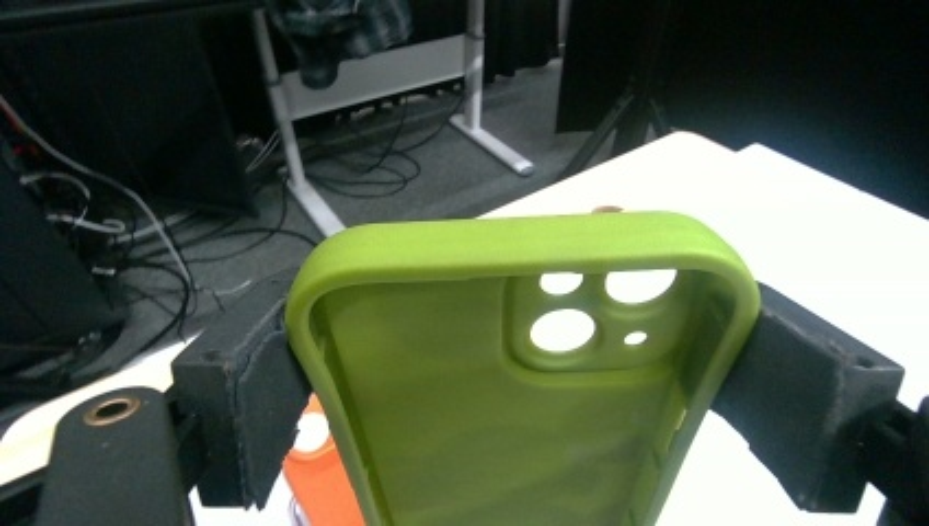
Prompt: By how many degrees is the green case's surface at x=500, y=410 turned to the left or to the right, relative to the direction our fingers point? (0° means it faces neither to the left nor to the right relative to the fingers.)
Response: To the right by 3 degrees

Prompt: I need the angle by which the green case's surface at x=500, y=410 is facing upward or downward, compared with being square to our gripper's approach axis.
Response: Downward by 13 degrees

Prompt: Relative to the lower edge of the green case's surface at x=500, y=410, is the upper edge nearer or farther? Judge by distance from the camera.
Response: Nearer

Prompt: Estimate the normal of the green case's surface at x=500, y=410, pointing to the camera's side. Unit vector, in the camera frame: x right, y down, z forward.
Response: (0.05, 0.52, -0.85)

